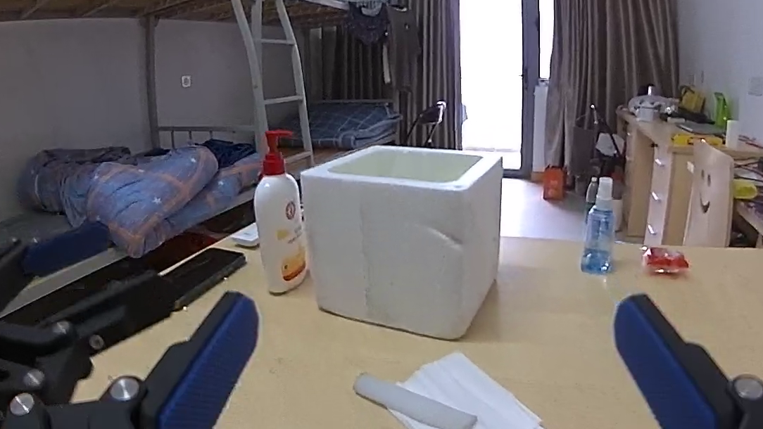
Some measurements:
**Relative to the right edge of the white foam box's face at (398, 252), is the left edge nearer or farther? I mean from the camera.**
farther

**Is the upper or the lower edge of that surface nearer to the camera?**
upper

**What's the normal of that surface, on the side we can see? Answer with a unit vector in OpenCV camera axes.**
[-0.44, 0.31, -0.84]

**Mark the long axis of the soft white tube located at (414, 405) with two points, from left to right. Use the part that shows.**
(355, 380) and (473, 427)

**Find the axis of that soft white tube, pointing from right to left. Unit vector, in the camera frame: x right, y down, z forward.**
[-0.80, -0.17, 0.57]

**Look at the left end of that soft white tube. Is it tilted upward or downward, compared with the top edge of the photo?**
up

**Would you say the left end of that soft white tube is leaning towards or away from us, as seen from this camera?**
away

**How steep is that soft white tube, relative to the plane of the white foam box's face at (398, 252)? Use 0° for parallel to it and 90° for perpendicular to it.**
10 degrees

